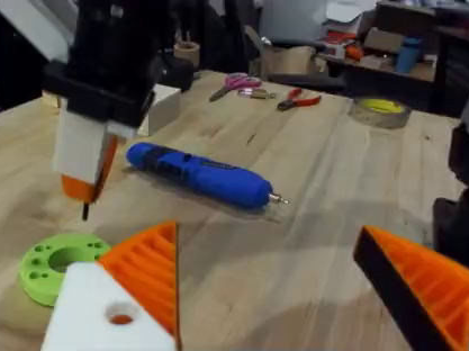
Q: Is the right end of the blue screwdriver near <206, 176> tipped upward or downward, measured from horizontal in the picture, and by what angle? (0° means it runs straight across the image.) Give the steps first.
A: Ends: right <286, 204>; left <127, 149>
Result: Downward by 19°.
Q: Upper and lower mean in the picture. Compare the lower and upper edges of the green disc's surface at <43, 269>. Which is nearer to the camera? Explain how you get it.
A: Normal (right, down, forward): x=0.13, y=-0.87, z=-0.48
Result: The lower edge.
